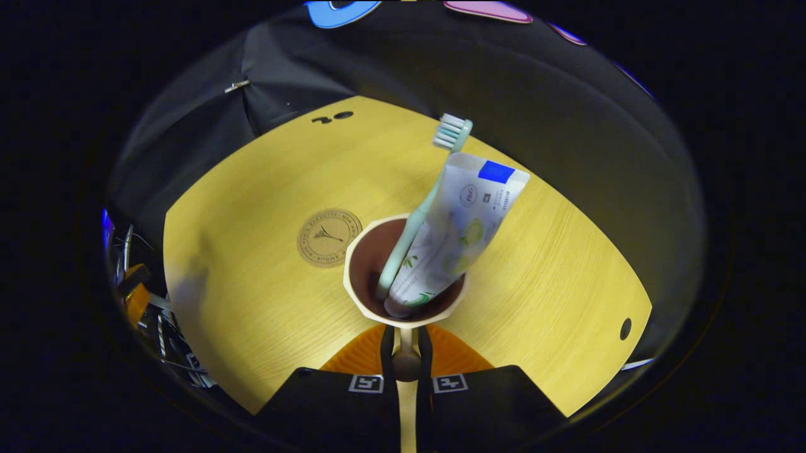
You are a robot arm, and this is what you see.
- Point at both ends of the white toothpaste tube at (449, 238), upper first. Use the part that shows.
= (498, 158) and (393, 315)
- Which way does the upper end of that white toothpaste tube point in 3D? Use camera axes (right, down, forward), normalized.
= (0.32, -0.78, -0.54)
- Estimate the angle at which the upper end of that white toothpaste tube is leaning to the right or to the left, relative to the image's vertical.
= 34 degrees right.
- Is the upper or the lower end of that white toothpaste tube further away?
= Lower.
